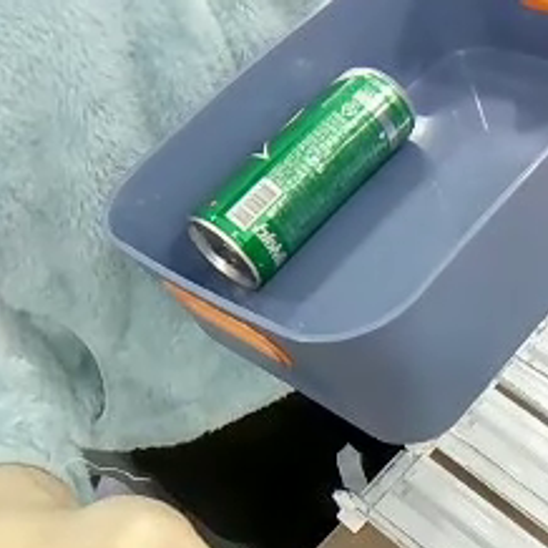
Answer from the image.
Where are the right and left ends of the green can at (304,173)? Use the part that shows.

(398,86) and (213,264)

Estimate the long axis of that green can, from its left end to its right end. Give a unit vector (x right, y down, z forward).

(0.66, -0.70, 0.28)

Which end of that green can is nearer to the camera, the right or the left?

left

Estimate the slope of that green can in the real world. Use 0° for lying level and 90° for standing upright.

1°

